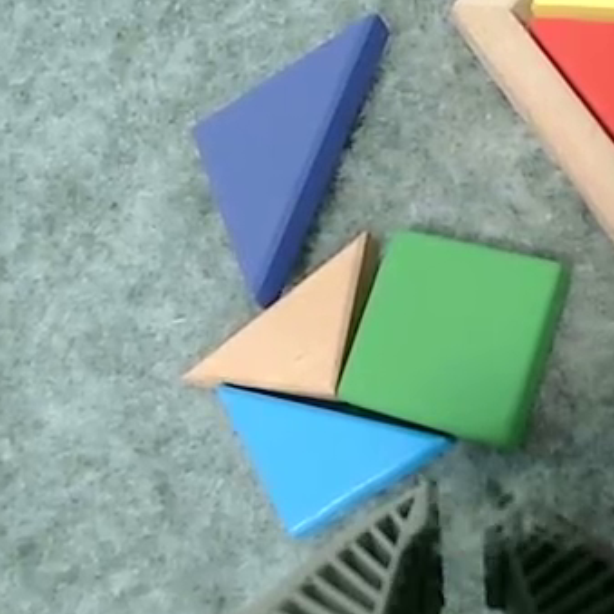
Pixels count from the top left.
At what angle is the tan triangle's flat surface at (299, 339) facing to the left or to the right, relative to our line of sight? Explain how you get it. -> Normal (right, down, forward): [-0.51, -0.40, -0.76]
Result: 34° left.
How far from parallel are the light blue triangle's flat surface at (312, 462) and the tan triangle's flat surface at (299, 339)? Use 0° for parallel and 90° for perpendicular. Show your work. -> Normal (right, down, forward): [-0.46, -0.35, -0.82]
Other normal: [-0.51, -0.40, -0.76]
Result: 6°.
